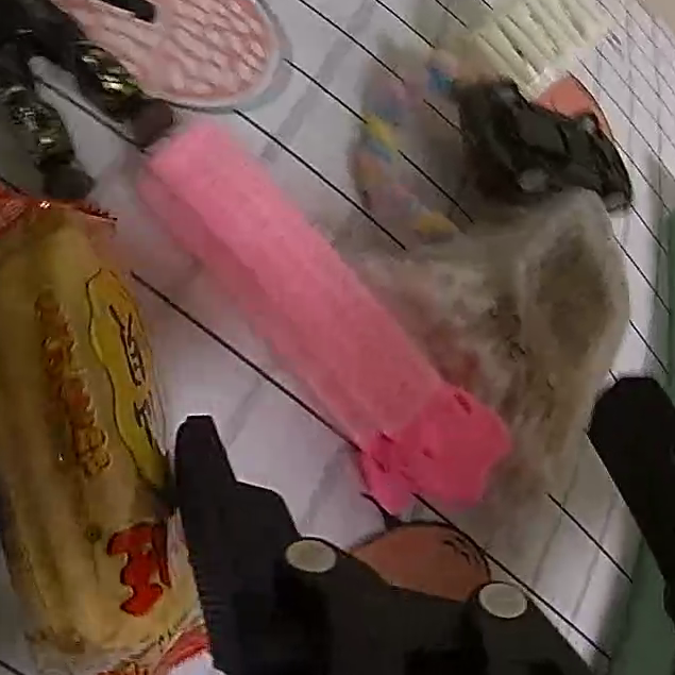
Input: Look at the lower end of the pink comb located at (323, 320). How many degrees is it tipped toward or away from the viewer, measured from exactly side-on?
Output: away by 12°
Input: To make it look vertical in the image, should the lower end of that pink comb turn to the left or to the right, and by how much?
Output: turn it left by 40°
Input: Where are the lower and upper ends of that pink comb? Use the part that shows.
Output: (469, 508) and (164, 140)
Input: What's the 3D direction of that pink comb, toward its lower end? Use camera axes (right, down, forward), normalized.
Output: (0.63, 0.75, 0.21)
